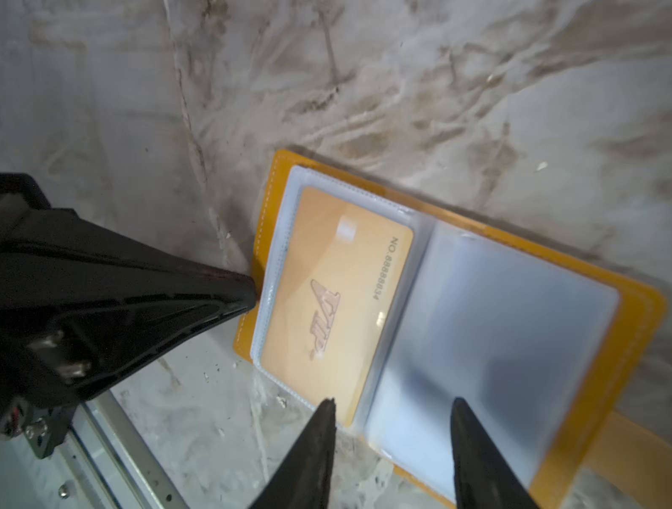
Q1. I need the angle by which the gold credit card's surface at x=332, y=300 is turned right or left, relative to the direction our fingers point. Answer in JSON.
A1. {"direction": "left", "degrees": 24}

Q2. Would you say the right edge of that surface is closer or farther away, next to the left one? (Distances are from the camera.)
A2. Closer

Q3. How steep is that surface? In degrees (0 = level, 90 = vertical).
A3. 2 degrees

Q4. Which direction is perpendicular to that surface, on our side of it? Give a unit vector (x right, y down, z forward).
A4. [-0.55, 0.06, -0.84]

